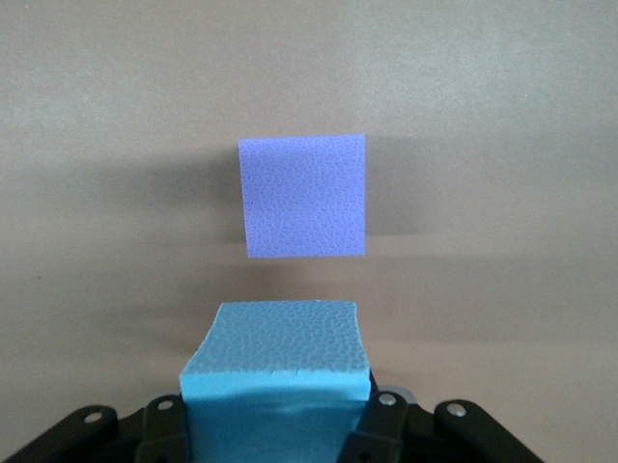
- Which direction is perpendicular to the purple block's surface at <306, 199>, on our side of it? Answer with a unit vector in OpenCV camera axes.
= [-0.06, 0.26, -0.96]
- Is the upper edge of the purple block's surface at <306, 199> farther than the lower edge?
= No.
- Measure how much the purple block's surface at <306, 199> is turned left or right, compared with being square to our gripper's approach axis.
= 4 degrees left.
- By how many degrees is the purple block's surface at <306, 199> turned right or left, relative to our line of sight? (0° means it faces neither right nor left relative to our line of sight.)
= 4 degrees left.
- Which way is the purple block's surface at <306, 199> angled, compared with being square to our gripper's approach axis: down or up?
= Down.
